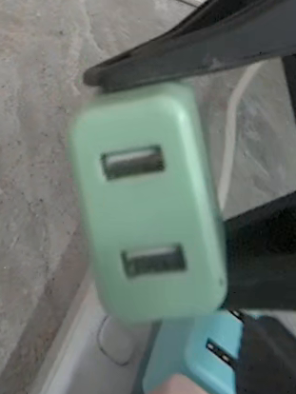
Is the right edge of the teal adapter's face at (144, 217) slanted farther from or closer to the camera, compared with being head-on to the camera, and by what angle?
Closer to the camera by 4 deg.
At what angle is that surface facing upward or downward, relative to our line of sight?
Downward by 16 deg.
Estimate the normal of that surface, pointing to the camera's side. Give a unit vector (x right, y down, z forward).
[-0.06, 0.25, -0.97]
